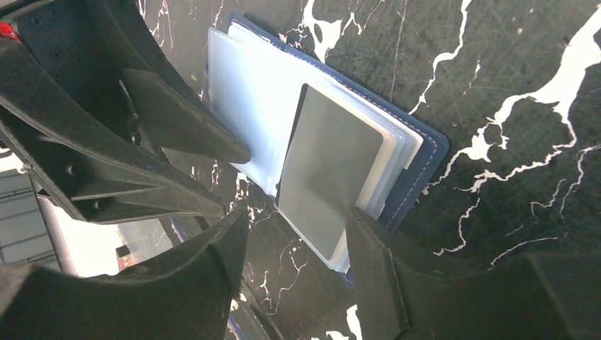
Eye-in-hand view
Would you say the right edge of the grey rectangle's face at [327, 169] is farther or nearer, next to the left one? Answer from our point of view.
nearer

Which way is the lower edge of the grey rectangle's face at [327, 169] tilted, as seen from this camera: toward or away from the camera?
away

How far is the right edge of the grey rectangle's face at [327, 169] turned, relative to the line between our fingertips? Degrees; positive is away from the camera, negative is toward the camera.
-49

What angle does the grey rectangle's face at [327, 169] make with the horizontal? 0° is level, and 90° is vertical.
2 degrees

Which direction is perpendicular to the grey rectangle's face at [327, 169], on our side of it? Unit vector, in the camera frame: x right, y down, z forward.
[-0.75, 0.25, -0.61]

